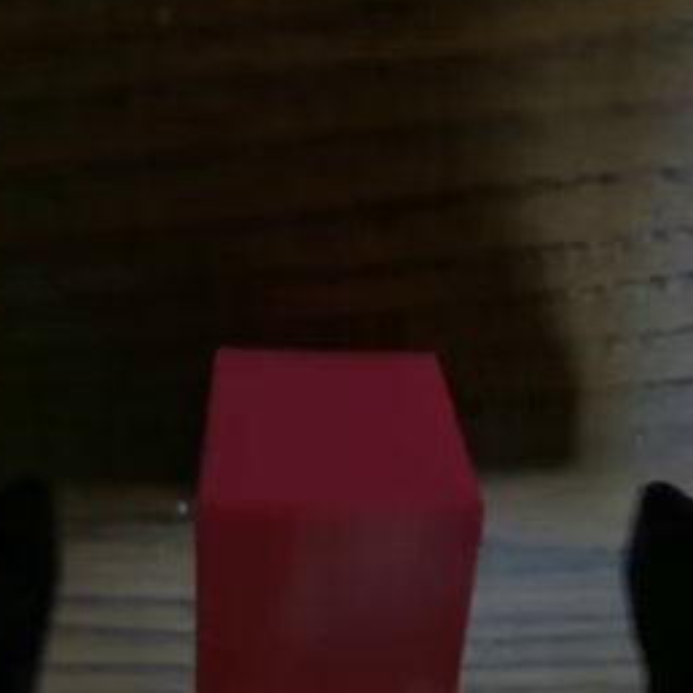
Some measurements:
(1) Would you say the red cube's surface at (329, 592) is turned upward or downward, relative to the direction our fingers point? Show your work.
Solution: Normal (right, down, forward): (0.06, 0.40, -0.92)
Fingers: (0.05, -0.58, 0.81)
Result: Upward
